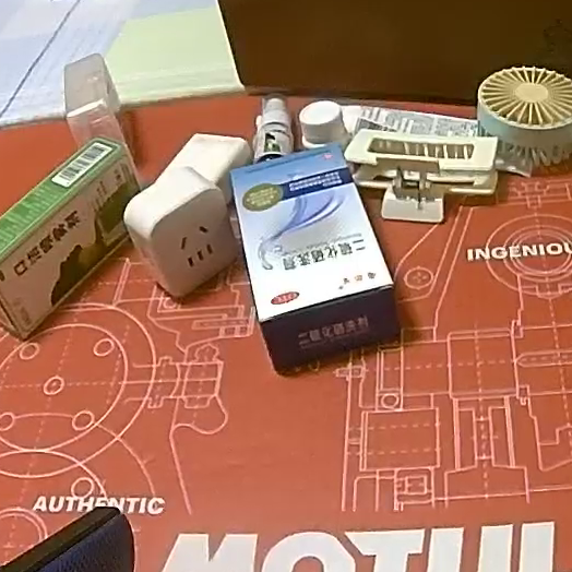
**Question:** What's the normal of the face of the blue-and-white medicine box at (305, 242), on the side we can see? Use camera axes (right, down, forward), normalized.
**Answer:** (-0.21, -0.68, -0.70)

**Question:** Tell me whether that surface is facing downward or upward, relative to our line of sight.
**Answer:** Upward.

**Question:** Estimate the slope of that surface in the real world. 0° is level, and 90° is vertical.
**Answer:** 0°.

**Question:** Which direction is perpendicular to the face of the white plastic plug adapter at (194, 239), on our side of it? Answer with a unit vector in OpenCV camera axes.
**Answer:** (0.60, 0.49, -0.64)

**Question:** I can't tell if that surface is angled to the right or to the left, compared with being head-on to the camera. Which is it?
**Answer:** To the right.

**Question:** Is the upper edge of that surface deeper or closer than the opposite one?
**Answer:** Closer.

